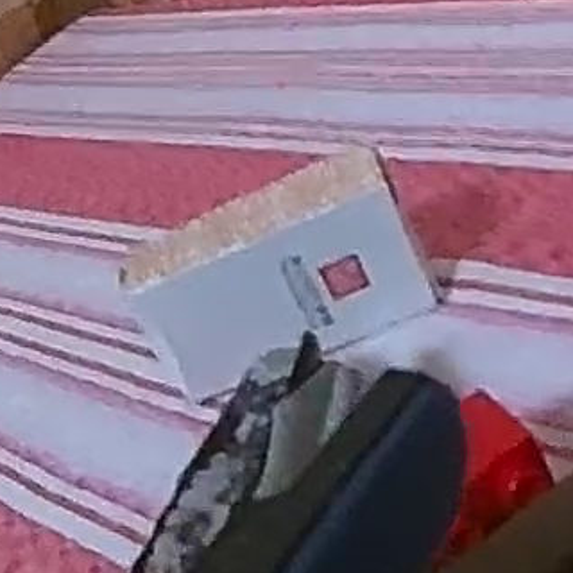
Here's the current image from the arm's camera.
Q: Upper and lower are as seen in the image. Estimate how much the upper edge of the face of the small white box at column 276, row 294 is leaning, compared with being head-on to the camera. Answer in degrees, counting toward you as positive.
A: 33
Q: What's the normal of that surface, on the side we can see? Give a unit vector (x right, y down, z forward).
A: (0.08, 0.53, -0.84)
